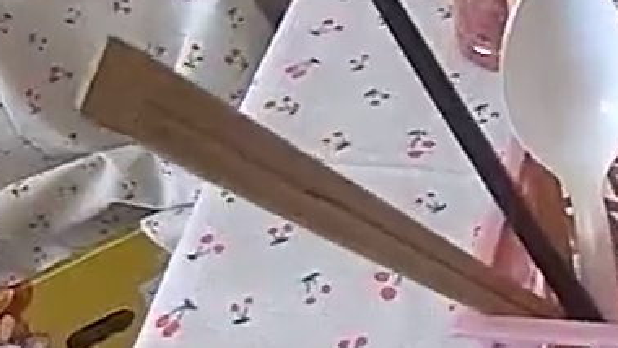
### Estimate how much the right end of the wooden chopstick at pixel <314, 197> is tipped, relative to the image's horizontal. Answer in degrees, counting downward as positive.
29

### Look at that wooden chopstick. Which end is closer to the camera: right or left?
The left end

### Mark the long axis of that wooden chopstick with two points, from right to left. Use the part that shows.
<545, 322> and <89, 67>

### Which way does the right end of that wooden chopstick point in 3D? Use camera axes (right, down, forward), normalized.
x=0.61, y=0.35, z=0.71

